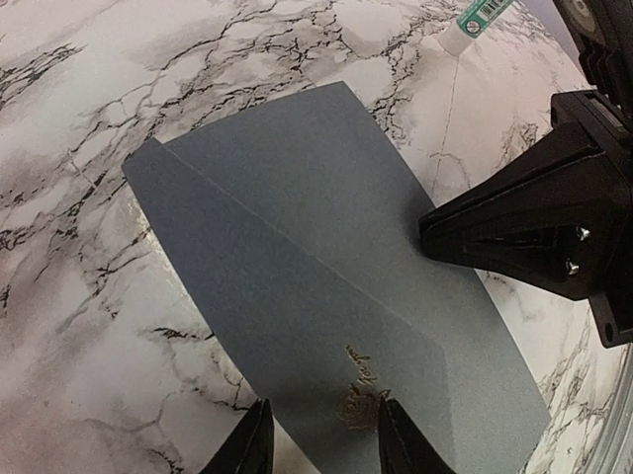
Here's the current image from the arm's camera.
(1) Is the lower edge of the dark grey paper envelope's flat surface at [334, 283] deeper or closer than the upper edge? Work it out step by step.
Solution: Normal (right, down, forward): [0.32, -0.29, -0.90]
Result: Closer.
